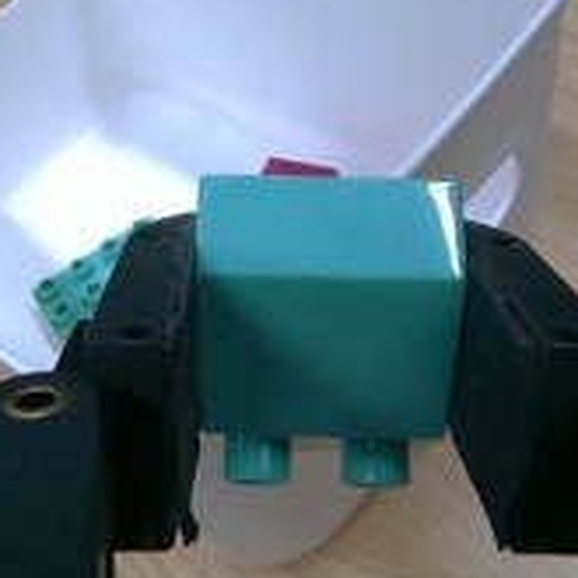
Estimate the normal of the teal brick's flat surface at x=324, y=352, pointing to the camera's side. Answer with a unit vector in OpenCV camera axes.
[-0.02, 0.37, -0.93]
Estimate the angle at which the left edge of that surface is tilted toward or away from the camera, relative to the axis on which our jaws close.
away from the camera by 3 deg
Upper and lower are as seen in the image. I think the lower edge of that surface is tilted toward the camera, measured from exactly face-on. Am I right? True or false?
false
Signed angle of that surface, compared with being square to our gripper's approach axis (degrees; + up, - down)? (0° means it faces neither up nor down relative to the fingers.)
-2
